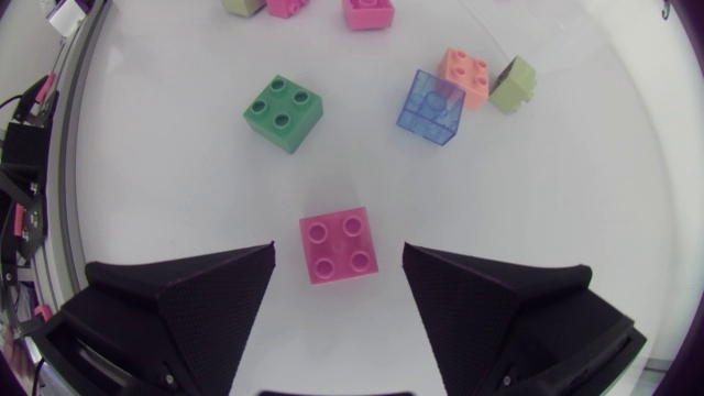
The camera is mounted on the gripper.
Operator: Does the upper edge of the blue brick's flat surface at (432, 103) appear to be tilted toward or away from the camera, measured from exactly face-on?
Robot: Away.
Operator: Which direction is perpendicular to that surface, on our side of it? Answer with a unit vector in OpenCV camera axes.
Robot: x=0.04, y=-0.15, z=-0.99
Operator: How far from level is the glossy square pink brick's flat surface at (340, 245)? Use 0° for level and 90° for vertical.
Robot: 1°.
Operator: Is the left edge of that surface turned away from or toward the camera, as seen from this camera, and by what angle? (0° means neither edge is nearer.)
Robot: 1° toward.
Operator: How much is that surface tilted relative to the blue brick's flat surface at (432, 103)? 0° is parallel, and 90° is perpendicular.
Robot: 2°.
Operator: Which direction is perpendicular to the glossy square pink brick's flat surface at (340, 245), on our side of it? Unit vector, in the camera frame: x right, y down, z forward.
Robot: x=0.06, y=-0.18, z=-0.98
